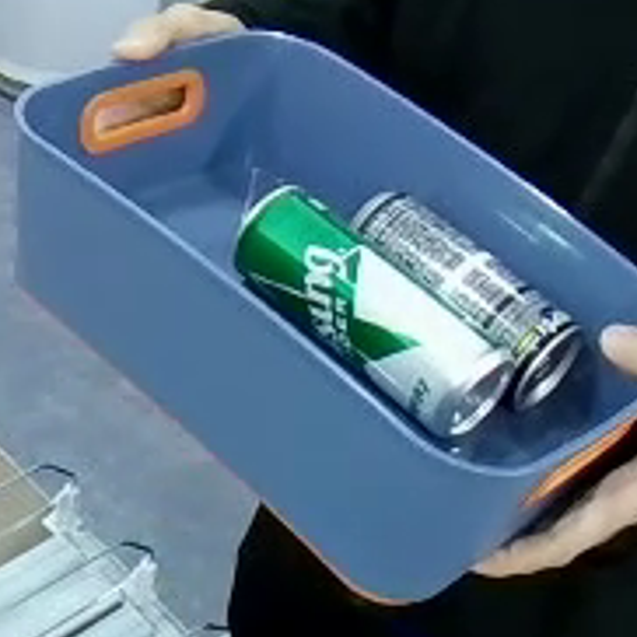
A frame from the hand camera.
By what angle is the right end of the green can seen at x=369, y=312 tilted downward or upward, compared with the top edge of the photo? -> 40 degrees down
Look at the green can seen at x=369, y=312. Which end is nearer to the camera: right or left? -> Right
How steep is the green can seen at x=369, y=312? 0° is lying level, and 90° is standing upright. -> 2 degrees
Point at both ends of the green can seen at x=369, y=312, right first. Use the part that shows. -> x=488, y=415 and x=247, y=213
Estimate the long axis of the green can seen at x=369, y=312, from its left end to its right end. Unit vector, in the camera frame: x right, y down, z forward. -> (0.70, 0.60, -0.38)
